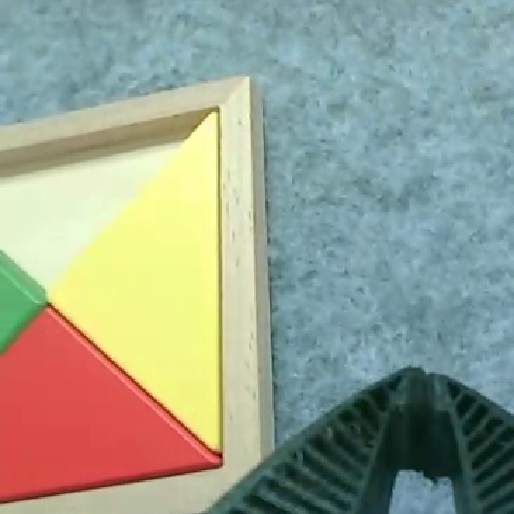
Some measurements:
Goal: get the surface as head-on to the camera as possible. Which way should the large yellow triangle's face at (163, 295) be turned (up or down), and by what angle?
Turn it 21 deg down

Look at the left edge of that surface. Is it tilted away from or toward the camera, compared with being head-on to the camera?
Away from the camera

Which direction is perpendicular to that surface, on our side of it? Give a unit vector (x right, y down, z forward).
[-0.41, -0.36, -0.84]

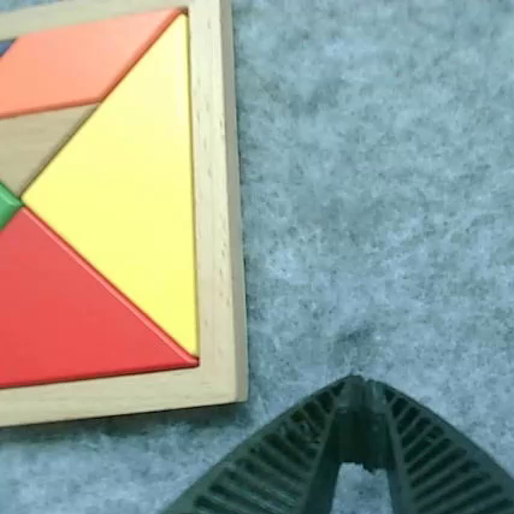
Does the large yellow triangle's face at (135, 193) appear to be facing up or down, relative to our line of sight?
Up

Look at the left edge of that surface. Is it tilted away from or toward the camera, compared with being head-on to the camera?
Away from the camera

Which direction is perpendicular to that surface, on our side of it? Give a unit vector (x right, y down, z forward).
[-0.35, -0.22, -0.91]

